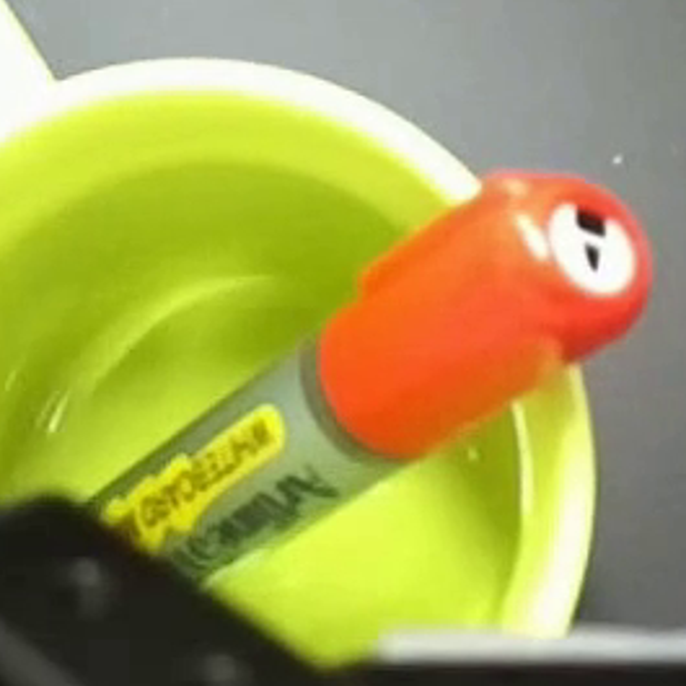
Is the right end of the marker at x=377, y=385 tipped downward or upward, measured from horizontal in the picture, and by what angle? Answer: 37 deg up
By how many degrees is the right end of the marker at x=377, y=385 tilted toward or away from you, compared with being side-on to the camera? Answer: 47 deg toward
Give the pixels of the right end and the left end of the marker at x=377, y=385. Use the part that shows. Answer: x=621, y=202 and x=133, y=569
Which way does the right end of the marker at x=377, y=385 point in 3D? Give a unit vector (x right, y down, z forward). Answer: (0.55, -0.44, -0.71)
